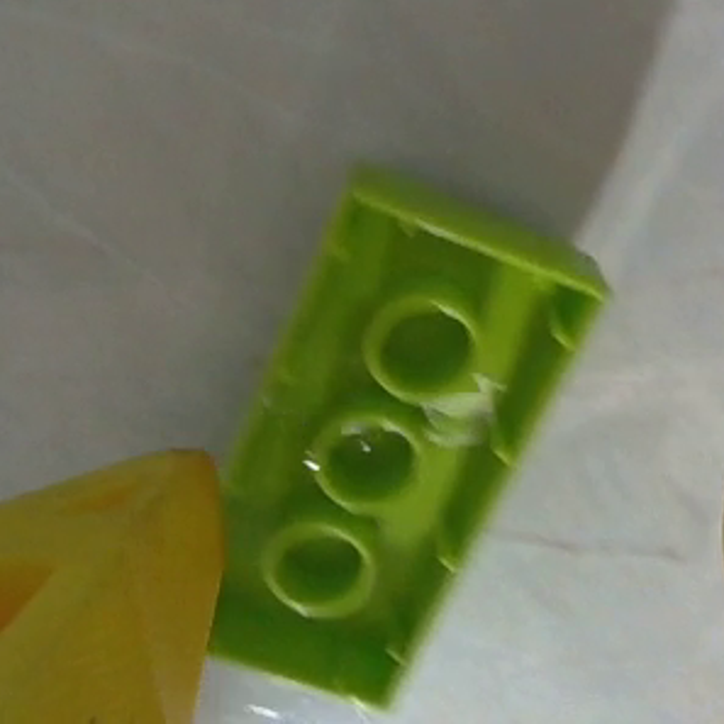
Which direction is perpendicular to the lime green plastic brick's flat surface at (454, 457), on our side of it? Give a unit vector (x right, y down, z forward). (-0.06, 0.48, -0.88)
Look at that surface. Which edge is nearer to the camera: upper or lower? Upper
